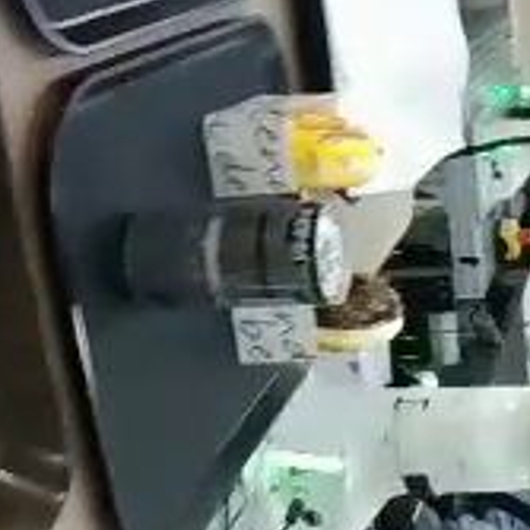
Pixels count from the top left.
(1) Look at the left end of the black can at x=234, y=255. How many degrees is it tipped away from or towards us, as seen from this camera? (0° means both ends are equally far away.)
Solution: 22° away from us.
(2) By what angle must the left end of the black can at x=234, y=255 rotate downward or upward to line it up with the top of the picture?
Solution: Turn it 5° upward.
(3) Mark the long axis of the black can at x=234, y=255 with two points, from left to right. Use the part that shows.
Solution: x=121, y=265 and x=348, y=246
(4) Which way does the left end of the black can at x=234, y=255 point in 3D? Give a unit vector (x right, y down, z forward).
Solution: (-0.93, 0.07, 0.35)
